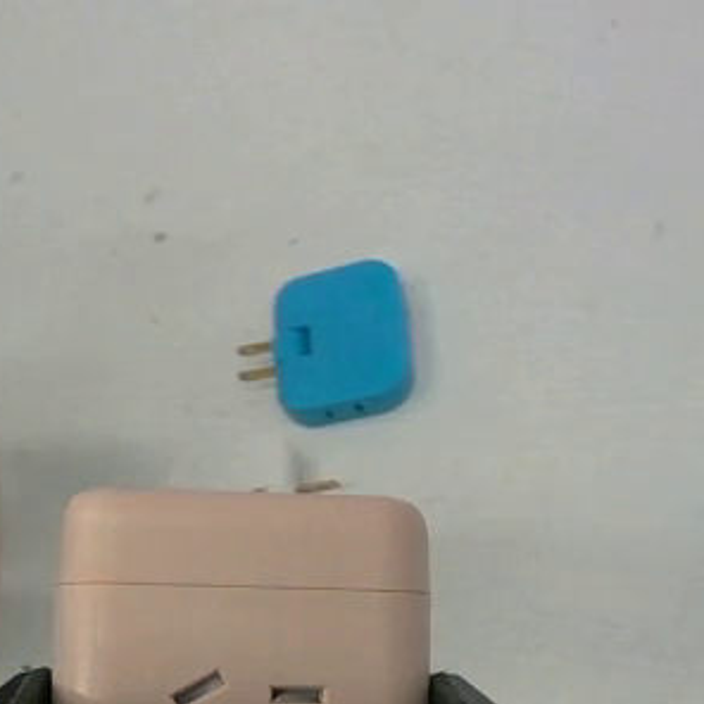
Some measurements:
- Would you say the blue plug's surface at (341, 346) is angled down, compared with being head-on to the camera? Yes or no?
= No.
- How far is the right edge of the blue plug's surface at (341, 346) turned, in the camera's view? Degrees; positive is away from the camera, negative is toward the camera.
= -19
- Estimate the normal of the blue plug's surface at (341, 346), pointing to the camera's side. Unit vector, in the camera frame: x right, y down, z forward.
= [-0.27, -0.50, -0.82]
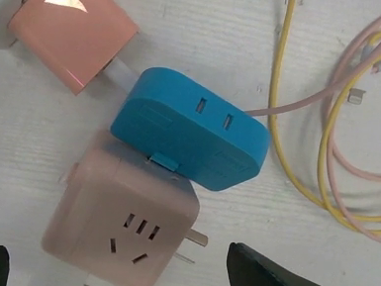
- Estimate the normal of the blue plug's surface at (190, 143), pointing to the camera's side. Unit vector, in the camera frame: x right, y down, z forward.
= [-0.24, 0.76, -0.60]
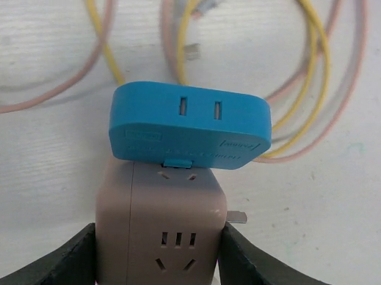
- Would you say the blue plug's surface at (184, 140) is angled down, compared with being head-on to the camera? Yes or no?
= Yes.
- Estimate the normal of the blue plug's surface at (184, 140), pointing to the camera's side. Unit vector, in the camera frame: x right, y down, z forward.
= [-0.04, 0.91, -0.41]
